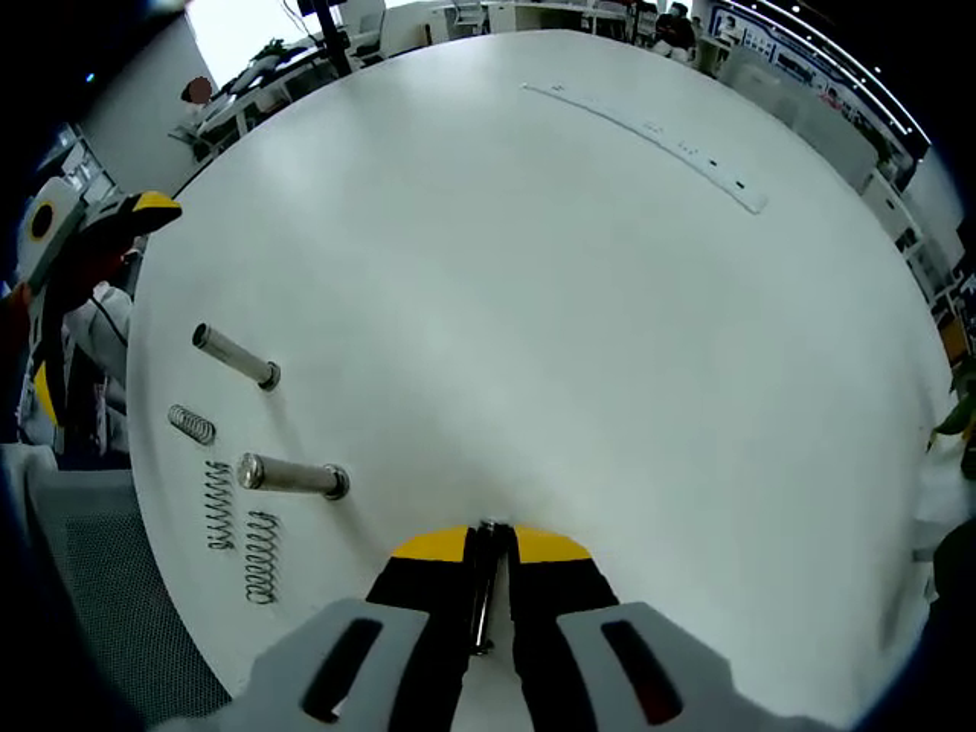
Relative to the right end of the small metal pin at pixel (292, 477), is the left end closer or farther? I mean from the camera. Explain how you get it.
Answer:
Ends: left (237, 468); right (348, 484)
Axis, right to left (right, down, forward): x=-0.06, y=-0.38, z=-0.92
Result: Closer.
